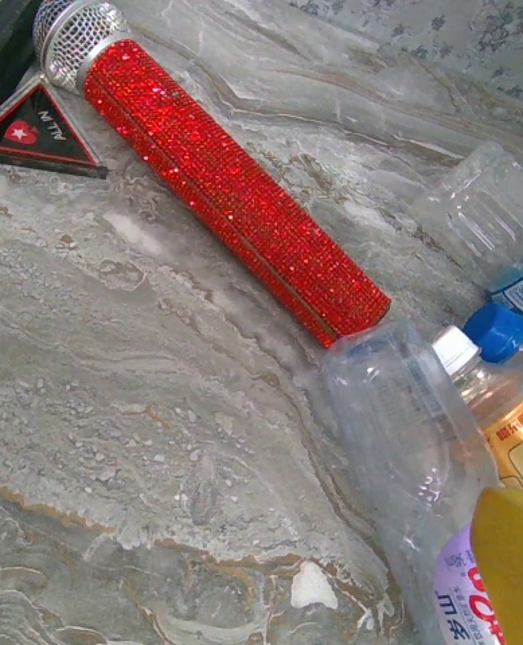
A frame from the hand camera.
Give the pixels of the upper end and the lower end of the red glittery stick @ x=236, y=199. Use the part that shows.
x=96, y=58 and x=367, y=331

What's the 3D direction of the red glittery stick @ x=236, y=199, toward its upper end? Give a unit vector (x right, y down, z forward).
(-0.69, -0.72, -0.02)

